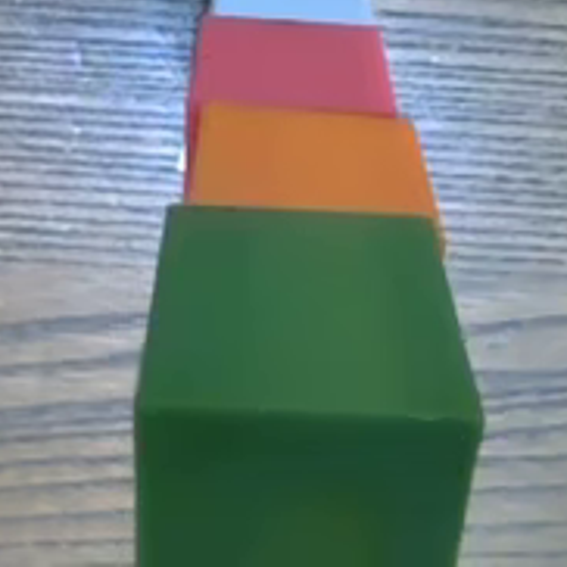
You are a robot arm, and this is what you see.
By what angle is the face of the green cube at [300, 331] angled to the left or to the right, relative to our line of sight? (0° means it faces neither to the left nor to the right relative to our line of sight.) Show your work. Normal (right, down, forward): x=0.05, y=-0.76, z=-0.65
Result: to the right by 5 degrees
